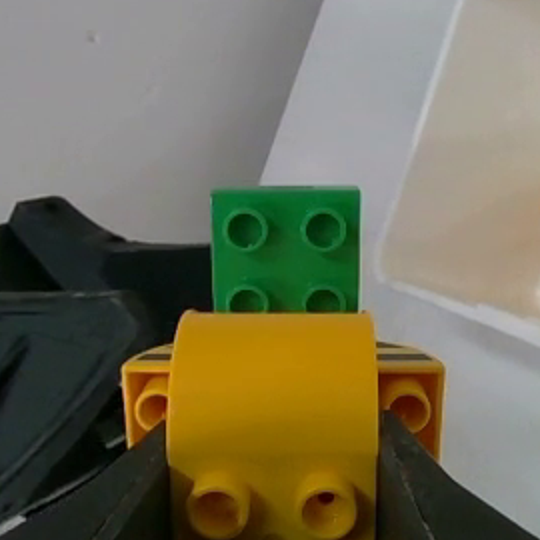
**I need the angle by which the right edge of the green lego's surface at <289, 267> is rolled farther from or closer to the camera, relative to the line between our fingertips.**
closer to the camera by 9 deg

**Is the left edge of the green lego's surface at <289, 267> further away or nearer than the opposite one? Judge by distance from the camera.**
further away

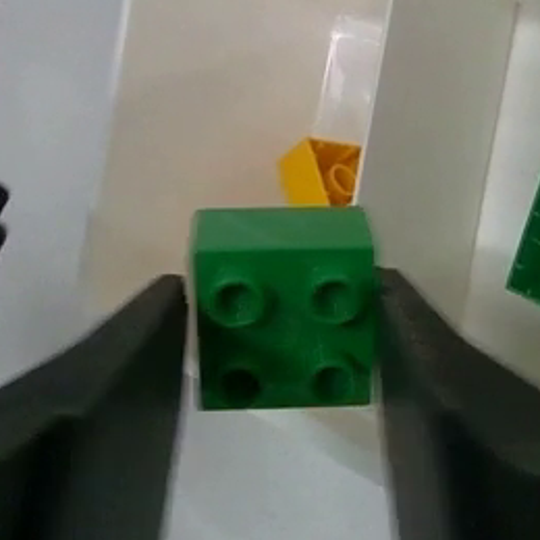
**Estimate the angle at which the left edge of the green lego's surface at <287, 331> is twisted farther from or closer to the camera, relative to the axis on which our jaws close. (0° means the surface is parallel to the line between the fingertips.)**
closer to the camera by 3 deg

